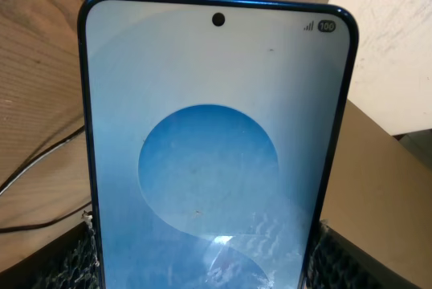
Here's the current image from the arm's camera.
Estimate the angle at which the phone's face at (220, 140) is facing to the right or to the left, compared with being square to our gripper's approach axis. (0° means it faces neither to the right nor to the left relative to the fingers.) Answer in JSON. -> {"direction": "none", "degrees": 0}
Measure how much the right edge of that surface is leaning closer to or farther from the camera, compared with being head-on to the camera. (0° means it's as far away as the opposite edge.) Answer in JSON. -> {"direction": "farther", "degrees": 2}
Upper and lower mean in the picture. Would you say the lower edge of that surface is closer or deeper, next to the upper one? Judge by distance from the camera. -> deeper
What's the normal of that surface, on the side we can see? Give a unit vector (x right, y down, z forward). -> [0.03, 0.28, -0.96]
